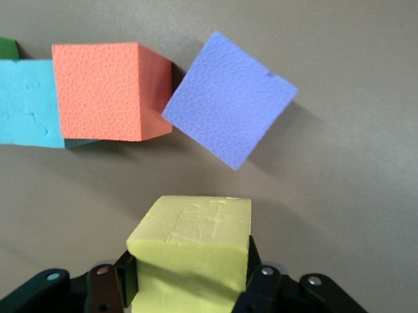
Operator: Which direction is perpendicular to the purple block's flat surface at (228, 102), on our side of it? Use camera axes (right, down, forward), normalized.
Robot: x=-0.18, y=0.20, z=-0.96
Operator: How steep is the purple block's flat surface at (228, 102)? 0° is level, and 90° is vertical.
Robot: 0°
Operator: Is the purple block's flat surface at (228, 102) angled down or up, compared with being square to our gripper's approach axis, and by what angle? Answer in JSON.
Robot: {"direction": "down", "degrees": 7}
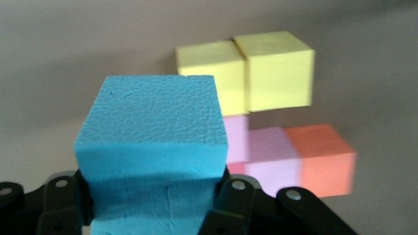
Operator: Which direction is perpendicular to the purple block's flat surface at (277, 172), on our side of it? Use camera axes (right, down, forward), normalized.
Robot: x=0.17, y=0.51, z=-0.84
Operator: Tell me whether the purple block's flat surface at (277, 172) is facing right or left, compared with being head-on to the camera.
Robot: right
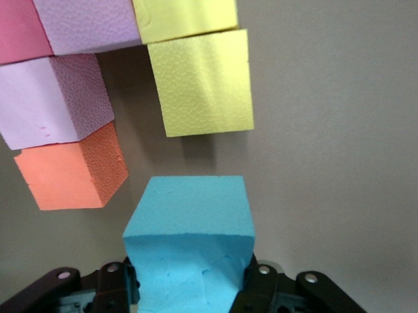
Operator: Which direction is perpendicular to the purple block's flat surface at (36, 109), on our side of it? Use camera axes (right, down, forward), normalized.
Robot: x=-0.06, y=0.44, z=-0.89
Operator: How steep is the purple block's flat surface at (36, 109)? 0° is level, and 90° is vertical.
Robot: 4°
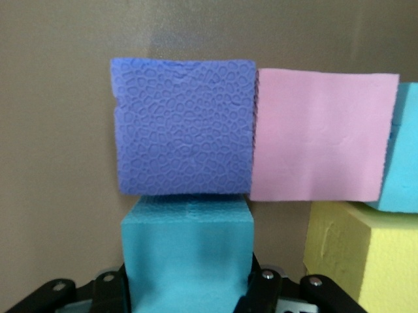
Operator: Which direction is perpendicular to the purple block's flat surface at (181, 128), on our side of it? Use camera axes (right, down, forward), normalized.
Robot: x=0.06, y=0.20, z=-0.98
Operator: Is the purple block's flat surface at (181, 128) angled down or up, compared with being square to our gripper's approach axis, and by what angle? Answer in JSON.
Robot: {"direction": "down", "degrees": 5}
